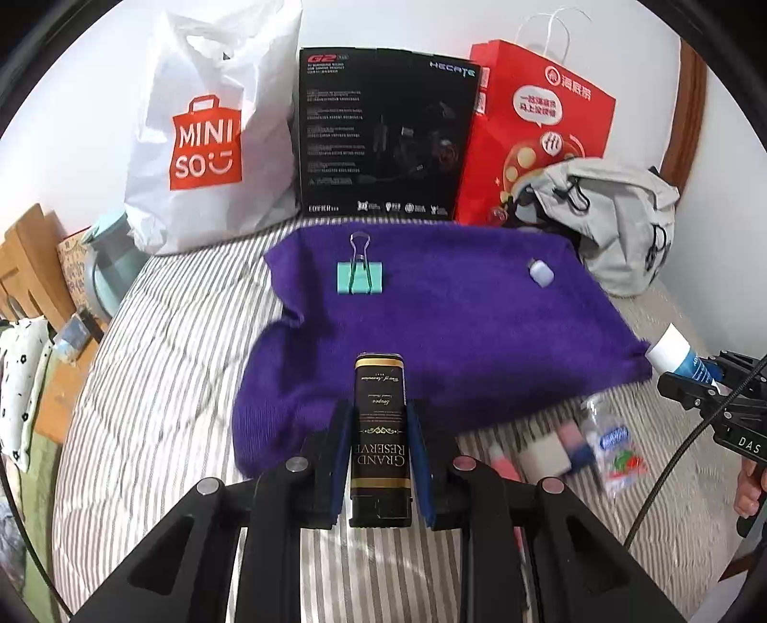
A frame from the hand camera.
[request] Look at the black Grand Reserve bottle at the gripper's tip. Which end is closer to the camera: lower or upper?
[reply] The lower end.
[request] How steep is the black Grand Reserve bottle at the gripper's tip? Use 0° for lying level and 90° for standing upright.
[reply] 7°.
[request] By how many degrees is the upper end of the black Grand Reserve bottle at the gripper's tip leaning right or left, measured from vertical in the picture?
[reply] Right by 1°.
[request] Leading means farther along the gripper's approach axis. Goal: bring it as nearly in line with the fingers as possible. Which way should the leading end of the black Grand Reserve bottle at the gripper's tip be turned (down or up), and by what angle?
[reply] Turn it down by 41°.
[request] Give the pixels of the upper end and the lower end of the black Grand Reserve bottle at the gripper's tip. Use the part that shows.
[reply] column 382, row 354 and column 379, row 528
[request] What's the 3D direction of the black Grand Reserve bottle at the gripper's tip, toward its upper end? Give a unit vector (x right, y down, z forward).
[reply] [0.01, -0.79, 0.61]
